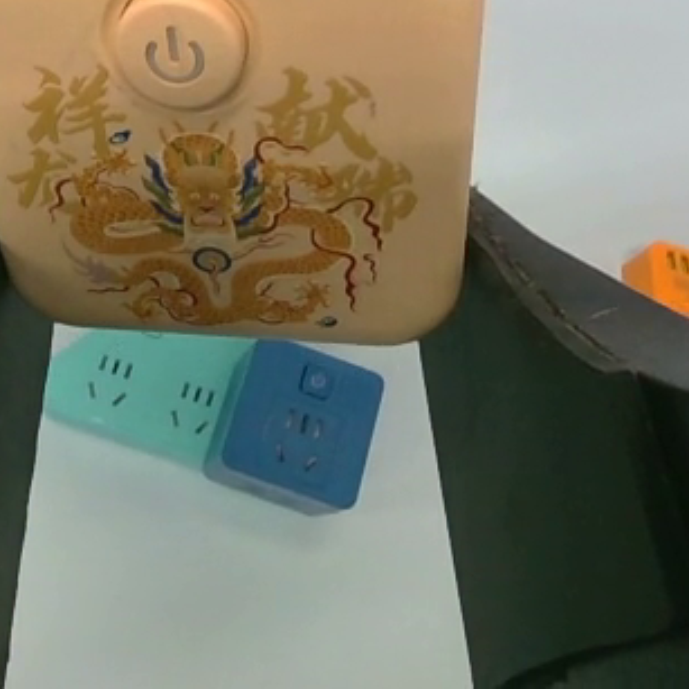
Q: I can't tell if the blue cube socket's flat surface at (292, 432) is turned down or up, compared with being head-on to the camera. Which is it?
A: Up
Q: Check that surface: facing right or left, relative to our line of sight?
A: Right
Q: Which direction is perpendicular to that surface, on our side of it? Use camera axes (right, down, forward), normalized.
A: (0.22, -0.31, -0.93)
